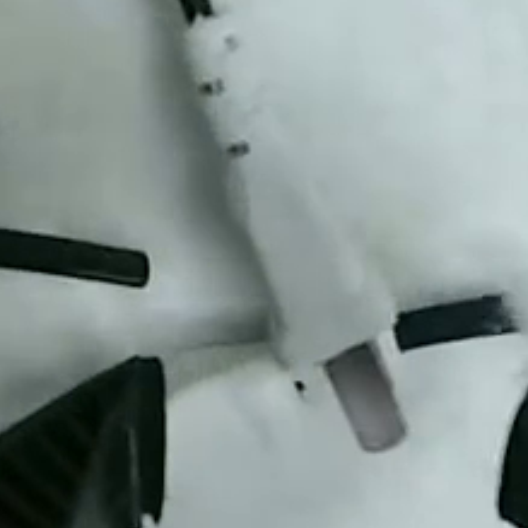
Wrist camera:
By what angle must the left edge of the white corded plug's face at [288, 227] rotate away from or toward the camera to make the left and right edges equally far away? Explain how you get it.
Normal (right, down, forward): [-0.02, 0.50, -0.86]
Result: 0 deg.
